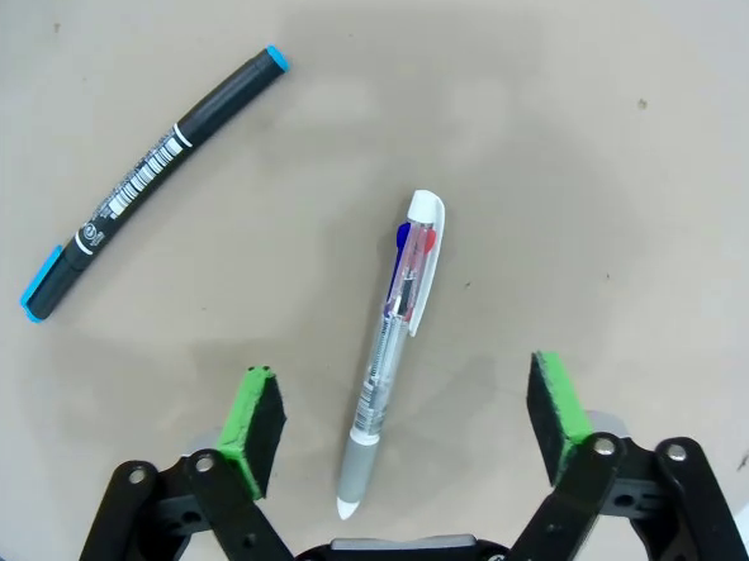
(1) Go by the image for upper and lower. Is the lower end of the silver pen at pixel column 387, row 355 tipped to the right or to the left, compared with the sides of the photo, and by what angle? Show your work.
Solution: Ends: lower column 340, row 518; upper column 433, row 192
Result: To the left by 16 degrees
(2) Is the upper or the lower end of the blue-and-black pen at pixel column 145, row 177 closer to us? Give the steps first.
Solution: Ends: lower column 28, row 317; upper column 281, row 54
Axis, upper to lower (right, down, forward): (-0.79, 0.58, 0.19)
Result: The upper end
